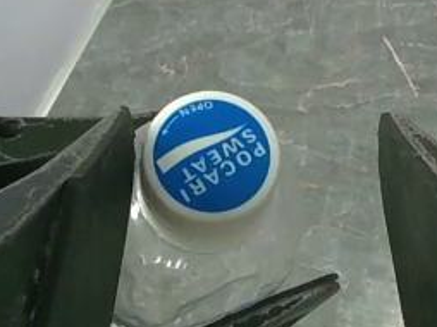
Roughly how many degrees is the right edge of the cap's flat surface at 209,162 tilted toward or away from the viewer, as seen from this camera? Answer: away from the viewer by 4°
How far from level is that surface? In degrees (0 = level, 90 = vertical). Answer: 35°
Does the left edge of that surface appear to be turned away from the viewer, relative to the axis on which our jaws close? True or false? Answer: false
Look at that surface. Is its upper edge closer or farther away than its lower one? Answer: farther away
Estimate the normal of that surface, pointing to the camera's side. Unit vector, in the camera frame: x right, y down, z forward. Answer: (0.08, -0.19, -0.98)
